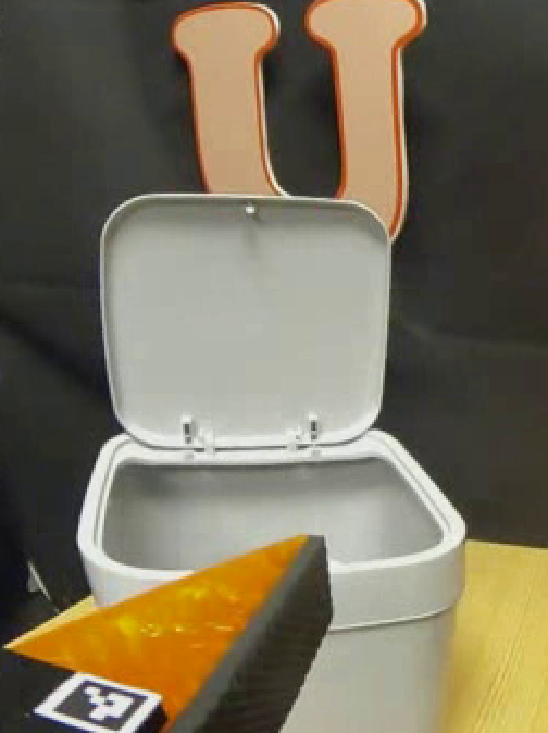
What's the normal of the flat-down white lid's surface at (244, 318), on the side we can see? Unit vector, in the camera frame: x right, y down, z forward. x=0.17, y=0.40, z=-0.90
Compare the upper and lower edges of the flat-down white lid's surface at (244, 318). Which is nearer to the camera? upper
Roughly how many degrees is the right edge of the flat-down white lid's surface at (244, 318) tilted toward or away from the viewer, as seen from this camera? away by 8 degrees
